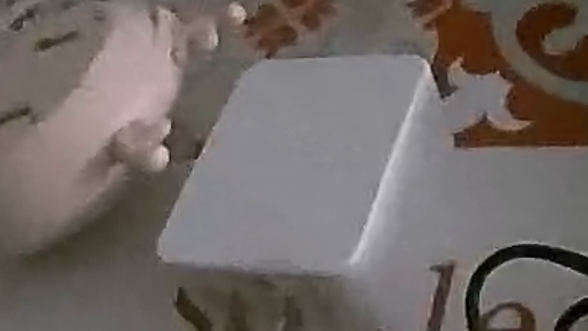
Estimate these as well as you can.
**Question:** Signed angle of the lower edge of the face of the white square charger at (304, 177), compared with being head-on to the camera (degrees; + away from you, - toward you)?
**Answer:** -43

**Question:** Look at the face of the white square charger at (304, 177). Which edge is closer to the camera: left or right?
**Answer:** The right edge.

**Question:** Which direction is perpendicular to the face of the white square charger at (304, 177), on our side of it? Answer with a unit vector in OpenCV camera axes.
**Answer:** (-0.37, -0.64, -0.67)

